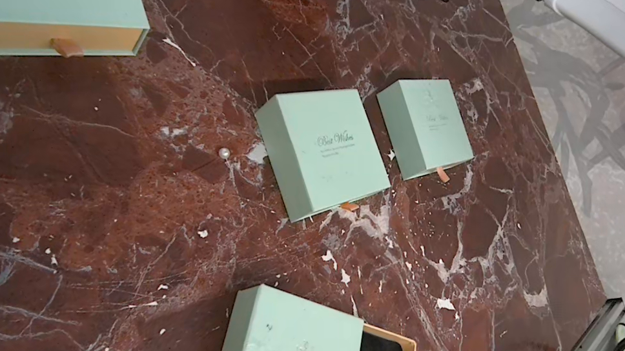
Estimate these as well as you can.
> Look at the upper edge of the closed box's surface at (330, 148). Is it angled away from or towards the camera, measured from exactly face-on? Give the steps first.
Normal (right, down, forward): x=0.56, y=-0.30, z=-0.77
Result: away
